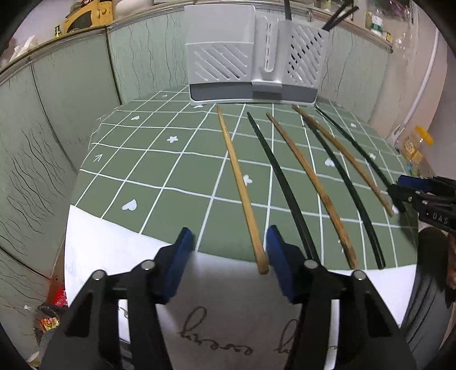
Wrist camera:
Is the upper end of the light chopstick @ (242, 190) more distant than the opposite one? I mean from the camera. Yep
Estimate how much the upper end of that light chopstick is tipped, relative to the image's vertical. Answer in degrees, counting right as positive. -16
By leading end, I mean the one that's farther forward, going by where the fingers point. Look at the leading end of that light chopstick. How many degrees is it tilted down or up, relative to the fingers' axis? 36 degrees up
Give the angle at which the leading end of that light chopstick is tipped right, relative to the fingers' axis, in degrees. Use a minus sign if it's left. -12
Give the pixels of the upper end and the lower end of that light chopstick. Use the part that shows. (217, 106) and (265, 274)
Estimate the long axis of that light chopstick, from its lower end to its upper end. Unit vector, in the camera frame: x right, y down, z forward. (-0.17, -0.76, 0.63)
